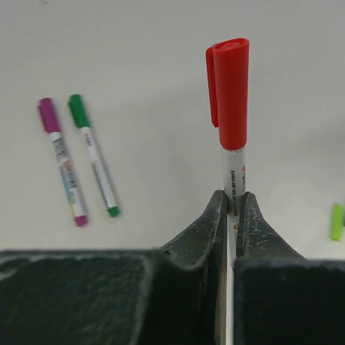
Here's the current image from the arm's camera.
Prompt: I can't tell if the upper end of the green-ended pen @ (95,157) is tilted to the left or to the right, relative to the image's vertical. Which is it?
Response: Left.

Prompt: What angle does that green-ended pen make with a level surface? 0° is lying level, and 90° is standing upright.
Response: 0 degrees.

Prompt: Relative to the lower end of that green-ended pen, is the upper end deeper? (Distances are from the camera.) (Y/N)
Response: Y

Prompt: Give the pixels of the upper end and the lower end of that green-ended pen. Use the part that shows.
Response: (72,95) and (116,215)

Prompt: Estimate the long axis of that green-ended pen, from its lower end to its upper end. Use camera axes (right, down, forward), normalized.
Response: (-0.37, -0.87, 0.33)

